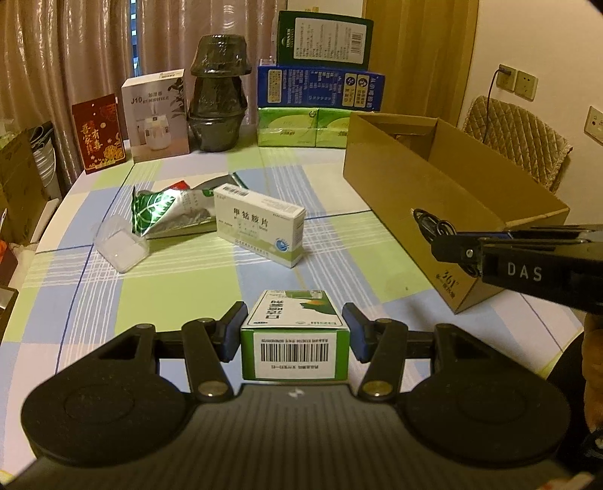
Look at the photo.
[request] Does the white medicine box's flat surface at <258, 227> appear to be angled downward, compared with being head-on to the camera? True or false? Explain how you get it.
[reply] Normal (right, down, forward): x=-0.48, y=0.48, z=-0.73
Result: True.
